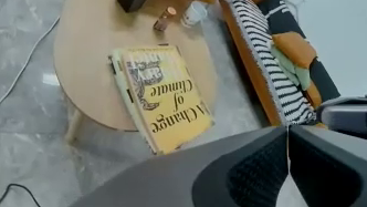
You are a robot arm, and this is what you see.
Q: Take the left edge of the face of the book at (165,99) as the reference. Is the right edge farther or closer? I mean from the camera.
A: farther
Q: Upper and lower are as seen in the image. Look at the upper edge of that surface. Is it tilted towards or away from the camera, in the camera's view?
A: away
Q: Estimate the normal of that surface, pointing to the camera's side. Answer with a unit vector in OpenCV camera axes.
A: (0.49, -0.36, -0.80)
